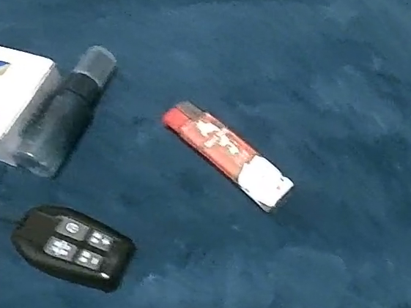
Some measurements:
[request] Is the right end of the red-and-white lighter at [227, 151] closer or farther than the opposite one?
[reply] Closer
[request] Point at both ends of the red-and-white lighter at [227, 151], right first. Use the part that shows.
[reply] [282, 200] and [170, 105]
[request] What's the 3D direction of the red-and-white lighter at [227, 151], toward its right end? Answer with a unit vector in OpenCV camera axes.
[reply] [0.71, 0.59, -0.38]
